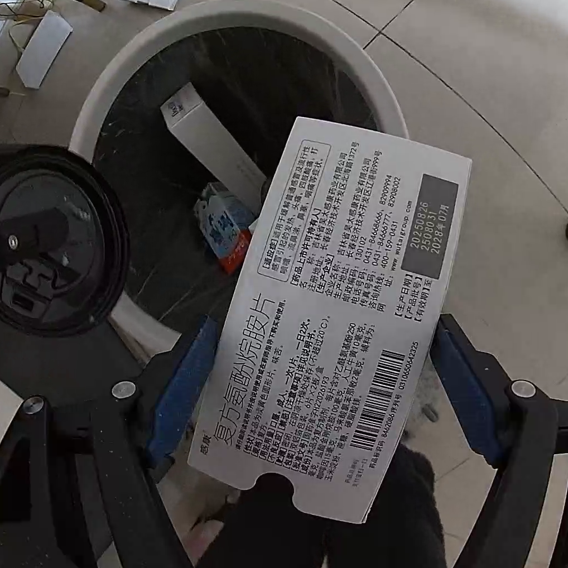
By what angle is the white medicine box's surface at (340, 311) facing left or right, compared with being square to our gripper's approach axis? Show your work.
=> Normal (right, down, forward): [-0.20, 0.07, -0.98]
Fingers: [0.10, -0.40, 0.91]
Result: left by 6 deg
